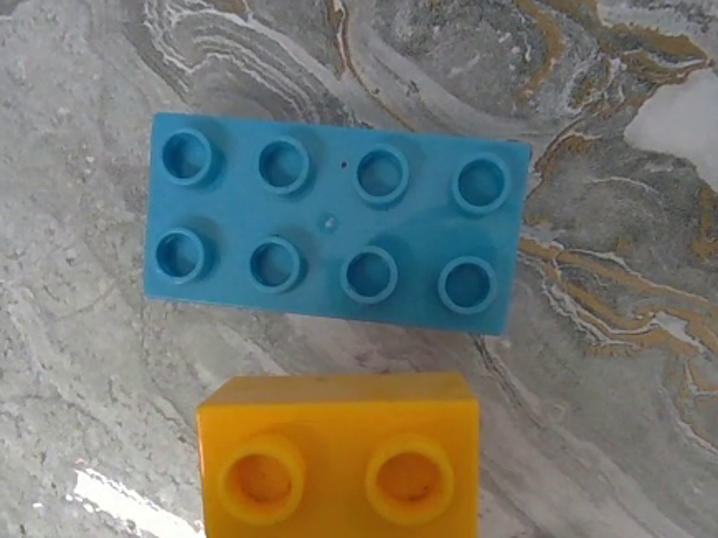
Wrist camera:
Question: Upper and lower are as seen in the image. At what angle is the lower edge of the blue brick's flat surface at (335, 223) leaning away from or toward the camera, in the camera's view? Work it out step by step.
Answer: Normal (right, down, forward): x=-0.06, y=-0.04, z=-1.00
Result: Toward the camera by 6°

